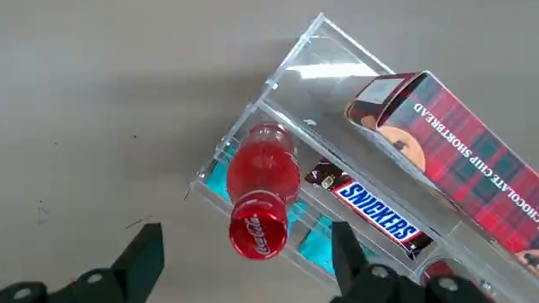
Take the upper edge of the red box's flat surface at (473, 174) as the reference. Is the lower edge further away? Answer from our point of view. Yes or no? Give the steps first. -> Normal (right, down, forward): (-0.01, 0.22, -0.98)
Result: Yes
